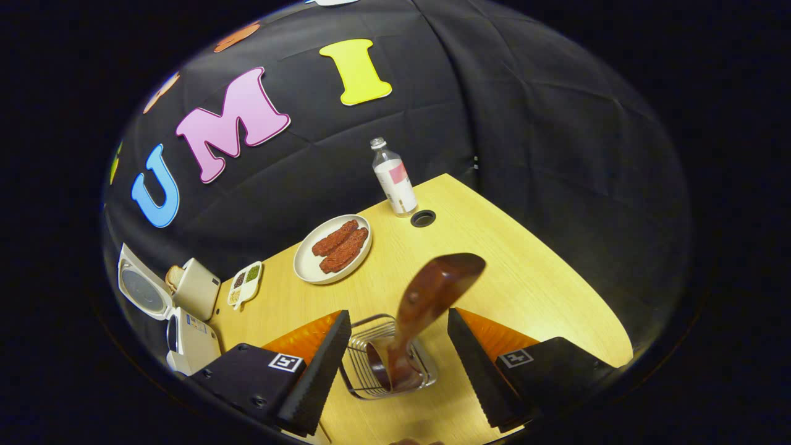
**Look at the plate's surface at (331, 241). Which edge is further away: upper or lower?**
the upper edge

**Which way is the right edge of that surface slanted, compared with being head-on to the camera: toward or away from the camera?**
toward the camera

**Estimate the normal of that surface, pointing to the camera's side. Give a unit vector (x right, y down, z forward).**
(-0.35, -0.67, -0.66)

